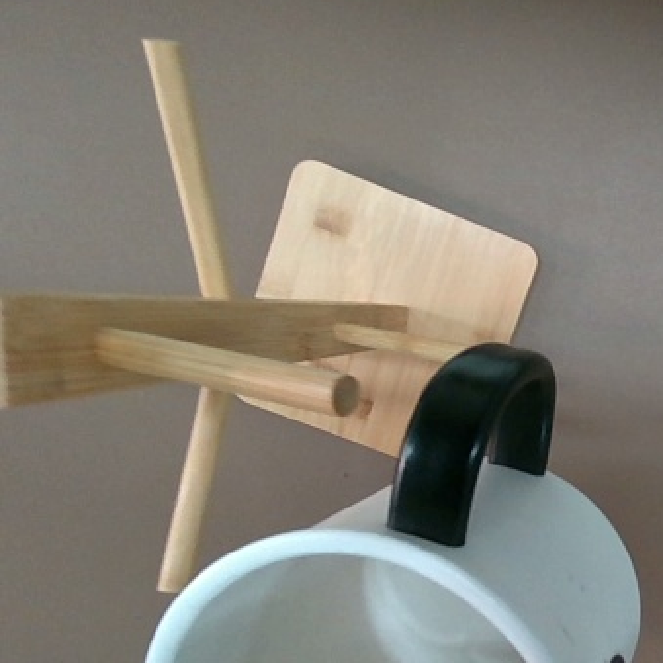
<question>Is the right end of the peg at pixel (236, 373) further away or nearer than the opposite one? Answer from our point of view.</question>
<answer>nearer</answer>
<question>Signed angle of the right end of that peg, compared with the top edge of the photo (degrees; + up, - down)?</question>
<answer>-12</answer>
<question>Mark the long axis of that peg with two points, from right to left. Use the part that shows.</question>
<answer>(359, 398) and (94, 343)</answer>
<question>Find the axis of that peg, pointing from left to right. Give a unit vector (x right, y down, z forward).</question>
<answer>x=0.72, y=0.11, z=-0.68</answer>
